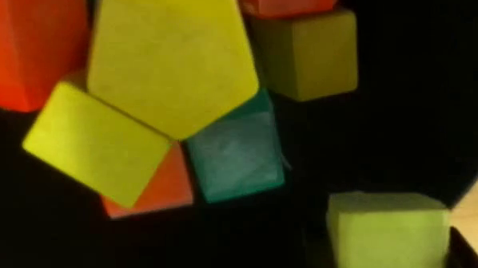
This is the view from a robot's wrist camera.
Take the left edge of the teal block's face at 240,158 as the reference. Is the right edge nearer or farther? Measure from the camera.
Farther.
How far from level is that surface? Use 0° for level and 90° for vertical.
21°.
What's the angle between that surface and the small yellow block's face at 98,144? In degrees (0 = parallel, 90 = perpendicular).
10°.
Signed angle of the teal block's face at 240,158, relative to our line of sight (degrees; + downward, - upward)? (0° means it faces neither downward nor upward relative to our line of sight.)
15
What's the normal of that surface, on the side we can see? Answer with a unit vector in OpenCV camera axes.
(0.15, 0.21, -0.97)
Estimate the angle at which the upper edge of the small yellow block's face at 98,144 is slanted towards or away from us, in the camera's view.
23° towards us.
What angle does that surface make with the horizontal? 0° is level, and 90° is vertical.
11°.
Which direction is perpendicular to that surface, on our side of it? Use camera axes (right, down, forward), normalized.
(0.09, 0.37, -0.93)
